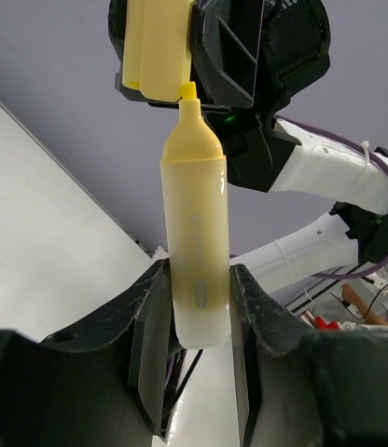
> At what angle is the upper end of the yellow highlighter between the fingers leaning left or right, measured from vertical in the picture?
3 deg left
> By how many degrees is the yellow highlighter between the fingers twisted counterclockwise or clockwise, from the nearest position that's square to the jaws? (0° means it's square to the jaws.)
2 deg counterclockwise
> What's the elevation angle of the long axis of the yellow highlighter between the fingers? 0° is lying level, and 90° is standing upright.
38 deg
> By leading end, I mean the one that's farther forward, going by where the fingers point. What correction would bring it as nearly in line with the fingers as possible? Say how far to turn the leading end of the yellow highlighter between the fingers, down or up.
Turn it 55 deg down
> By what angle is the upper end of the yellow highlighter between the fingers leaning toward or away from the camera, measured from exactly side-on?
16 deg toward the camera
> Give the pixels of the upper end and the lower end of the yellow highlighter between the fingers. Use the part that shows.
<190, 83> and <203, 348>
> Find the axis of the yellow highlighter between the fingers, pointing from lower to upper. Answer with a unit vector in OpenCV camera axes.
(-0.05, -0.96, -0.27)
